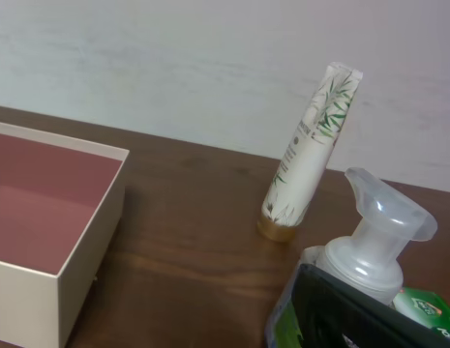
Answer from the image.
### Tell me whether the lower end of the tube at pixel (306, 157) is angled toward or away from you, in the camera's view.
away from me

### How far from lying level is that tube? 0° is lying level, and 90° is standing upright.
84°

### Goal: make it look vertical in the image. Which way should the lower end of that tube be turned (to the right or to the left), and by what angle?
turn it 24° to the right

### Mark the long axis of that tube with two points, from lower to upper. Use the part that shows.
(270, 238) and (347, 64)

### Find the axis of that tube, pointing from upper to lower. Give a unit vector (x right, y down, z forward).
(-0.28, 0.88, 0.38)

